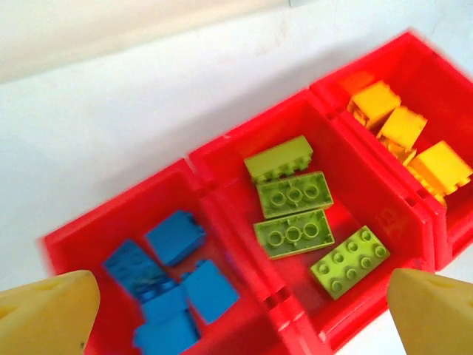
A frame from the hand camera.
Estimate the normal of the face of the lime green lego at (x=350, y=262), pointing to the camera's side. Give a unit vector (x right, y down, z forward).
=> [-0.03, -0.40, -0.92]
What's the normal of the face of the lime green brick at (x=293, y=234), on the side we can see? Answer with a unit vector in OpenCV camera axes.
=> [-0.02, -0.28, -0.96]
